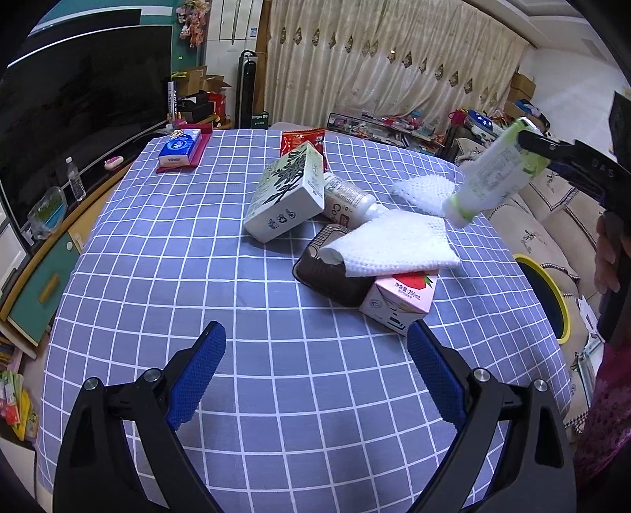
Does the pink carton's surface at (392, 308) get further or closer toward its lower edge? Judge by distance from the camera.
Further
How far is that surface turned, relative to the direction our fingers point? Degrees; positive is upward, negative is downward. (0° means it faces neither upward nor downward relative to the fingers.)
-25
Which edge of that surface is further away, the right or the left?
The left edge
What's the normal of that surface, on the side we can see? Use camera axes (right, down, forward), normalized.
x=-0.50, y=0.54, z=-0.67
